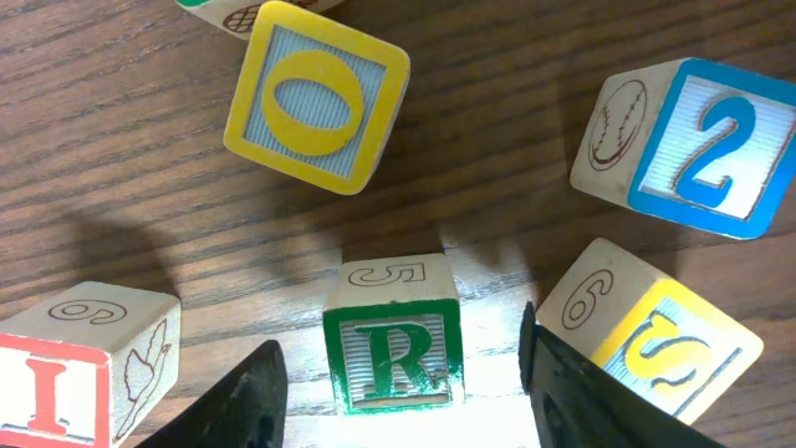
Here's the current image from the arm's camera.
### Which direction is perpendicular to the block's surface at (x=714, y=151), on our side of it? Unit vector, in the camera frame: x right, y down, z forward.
x=-0.04, y=0.23, z=-0.97

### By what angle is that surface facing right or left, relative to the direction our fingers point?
3° left

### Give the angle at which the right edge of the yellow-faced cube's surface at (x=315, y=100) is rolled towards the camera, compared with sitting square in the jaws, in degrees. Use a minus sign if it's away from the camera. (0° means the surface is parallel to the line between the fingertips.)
0

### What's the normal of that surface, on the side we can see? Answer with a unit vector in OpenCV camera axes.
x=0.00, y=0.26, z=-0.97

